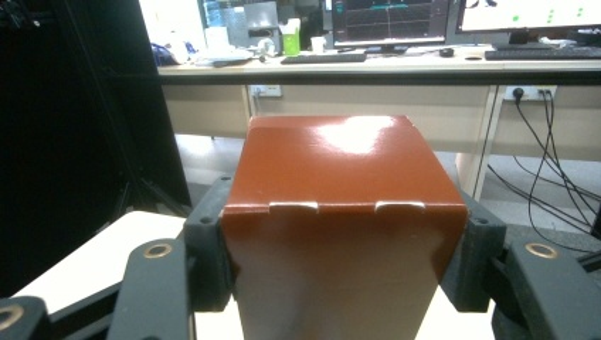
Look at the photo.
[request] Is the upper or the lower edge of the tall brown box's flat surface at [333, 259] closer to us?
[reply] the upper edge
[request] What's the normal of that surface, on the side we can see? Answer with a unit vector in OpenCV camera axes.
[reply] x=0.02, y=0.54, z=-0.84
